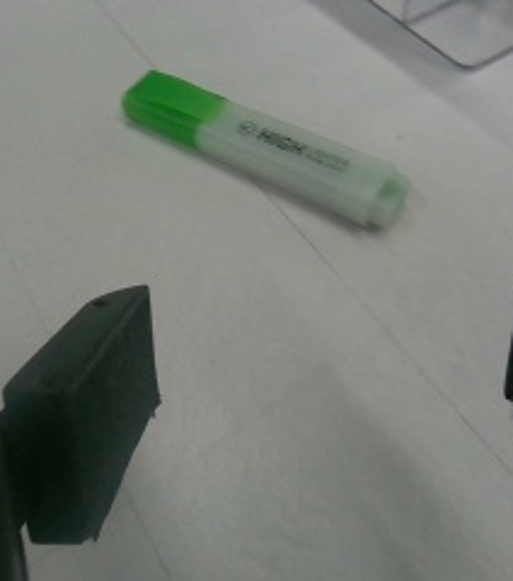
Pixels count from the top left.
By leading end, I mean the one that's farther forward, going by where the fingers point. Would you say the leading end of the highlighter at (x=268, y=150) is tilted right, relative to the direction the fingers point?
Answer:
no
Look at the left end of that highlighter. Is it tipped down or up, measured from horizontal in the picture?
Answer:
up
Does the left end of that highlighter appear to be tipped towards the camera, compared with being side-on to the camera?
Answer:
no
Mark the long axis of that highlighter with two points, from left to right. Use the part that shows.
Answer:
(x=126, y=90) and (x=401, y=206)
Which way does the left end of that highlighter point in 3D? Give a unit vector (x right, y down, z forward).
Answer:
(-0.84, -0.43, 0.33)
